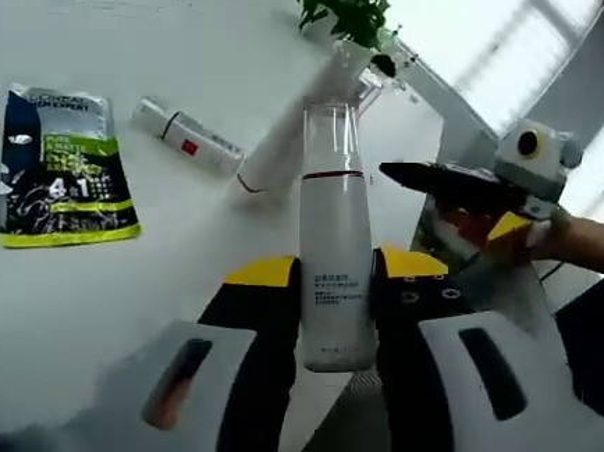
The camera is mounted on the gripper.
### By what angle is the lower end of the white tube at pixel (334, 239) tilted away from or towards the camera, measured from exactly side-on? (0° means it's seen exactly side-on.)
13 degrees towards the camera.

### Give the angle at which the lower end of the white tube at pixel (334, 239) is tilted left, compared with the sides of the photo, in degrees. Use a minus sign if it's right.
-3

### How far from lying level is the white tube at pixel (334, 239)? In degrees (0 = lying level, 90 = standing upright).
20 degrees.

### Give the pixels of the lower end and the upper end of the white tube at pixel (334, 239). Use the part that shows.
(340, 371) and (327, 104)

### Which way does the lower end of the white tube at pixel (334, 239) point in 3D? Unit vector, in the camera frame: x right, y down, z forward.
[0.01, 0.97, -0.23]

